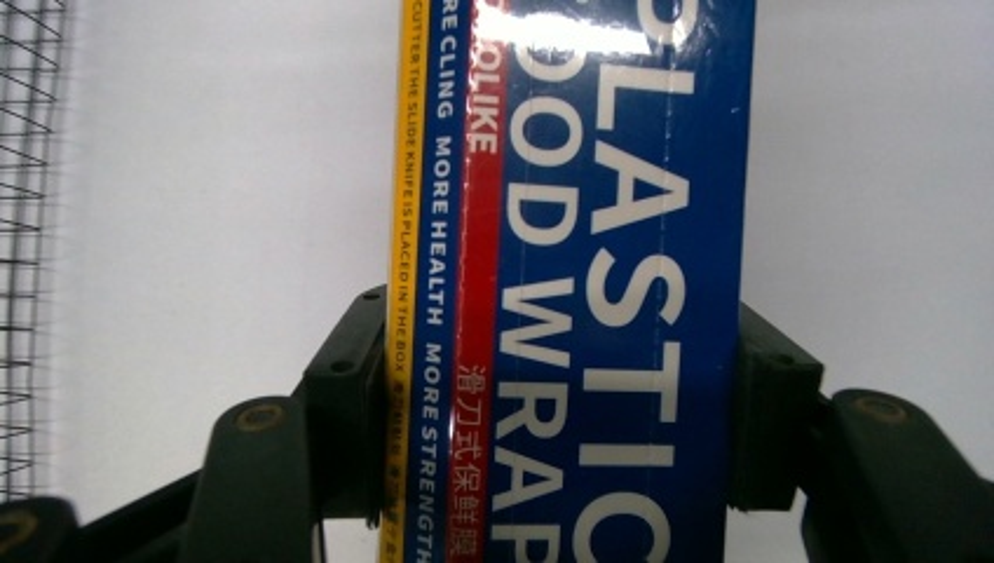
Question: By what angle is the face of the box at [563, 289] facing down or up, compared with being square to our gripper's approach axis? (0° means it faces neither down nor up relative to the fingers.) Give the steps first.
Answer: Normal (right, down, forward): [0.03, 0.03, -1.00]
Fingers: [-0.01, -0.31, 0.95]
Result: 16° up

